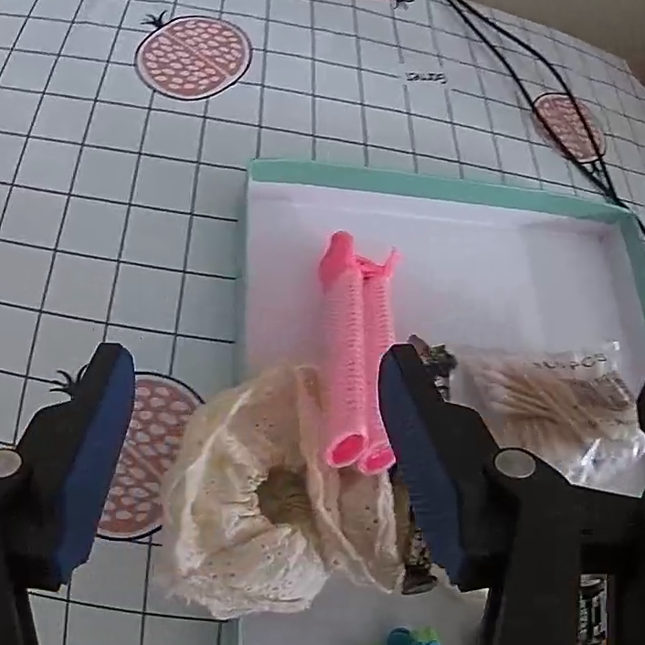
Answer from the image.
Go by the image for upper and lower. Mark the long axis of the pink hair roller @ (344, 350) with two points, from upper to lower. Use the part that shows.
(339, 232) and (346, 467)
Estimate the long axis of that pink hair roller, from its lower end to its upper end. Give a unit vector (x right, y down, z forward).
(0.00, -0.69, 0.72)
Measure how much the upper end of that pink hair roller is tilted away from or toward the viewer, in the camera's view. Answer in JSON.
{"direction": "away", "degrees": 46}
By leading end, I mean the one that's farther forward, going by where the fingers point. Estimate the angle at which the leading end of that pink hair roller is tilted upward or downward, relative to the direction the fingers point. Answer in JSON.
{"direction": "up", "degrees": 18}
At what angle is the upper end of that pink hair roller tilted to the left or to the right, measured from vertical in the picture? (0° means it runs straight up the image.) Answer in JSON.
{"direction": "left", "degrees": 2}
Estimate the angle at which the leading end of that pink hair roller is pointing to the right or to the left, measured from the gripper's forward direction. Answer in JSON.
{"direction": "right", "degrees": 7}
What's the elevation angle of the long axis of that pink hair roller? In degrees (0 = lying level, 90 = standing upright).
26 degrees
